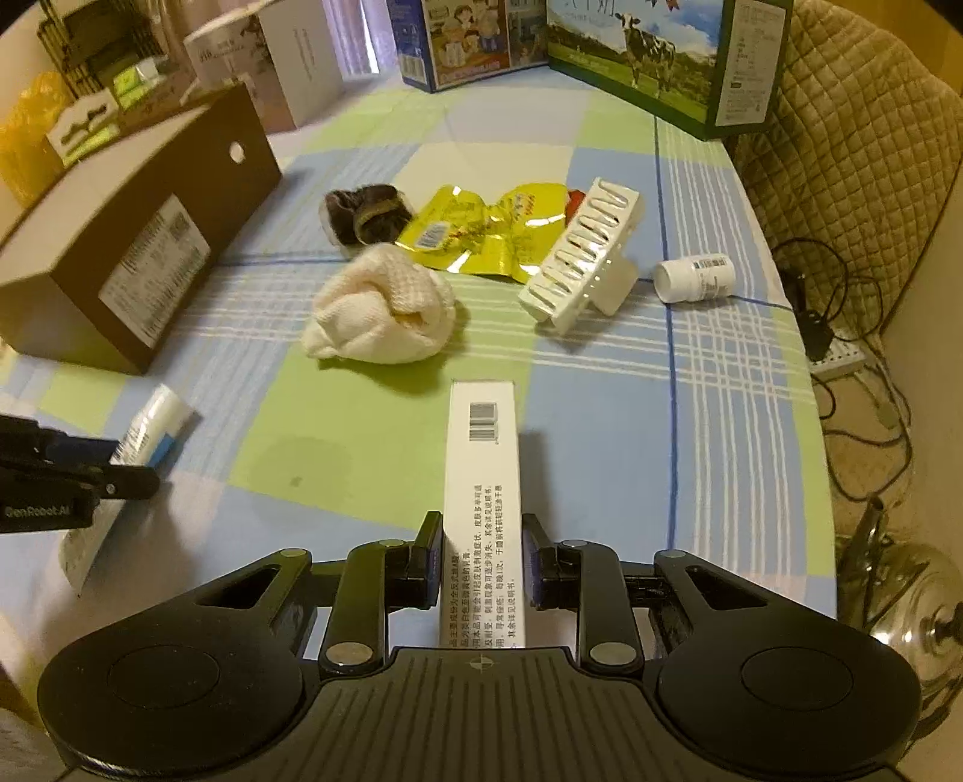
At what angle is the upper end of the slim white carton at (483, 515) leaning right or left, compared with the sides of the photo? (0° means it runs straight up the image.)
0°
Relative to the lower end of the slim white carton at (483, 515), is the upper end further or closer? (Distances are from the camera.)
Further
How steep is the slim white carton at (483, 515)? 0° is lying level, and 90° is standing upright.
10°
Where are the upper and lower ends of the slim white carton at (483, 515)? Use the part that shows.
(483, 381) and (482, 648)
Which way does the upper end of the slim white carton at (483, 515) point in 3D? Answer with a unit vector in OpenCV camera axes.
(0.01, -0.74, 0.68)
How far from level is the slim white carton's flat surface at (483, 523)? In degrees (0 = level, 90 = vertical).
11°
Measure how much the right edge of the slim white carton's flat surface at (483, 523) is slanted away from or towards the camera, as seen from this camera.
Towards by 3°
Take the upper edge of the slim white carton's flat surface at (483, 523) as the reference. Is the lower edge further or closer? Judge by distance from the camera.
Closer
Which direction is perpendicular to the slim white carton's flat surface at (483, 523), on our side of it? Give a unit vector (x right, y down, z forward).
(-0.05, -0.68, -0.73)
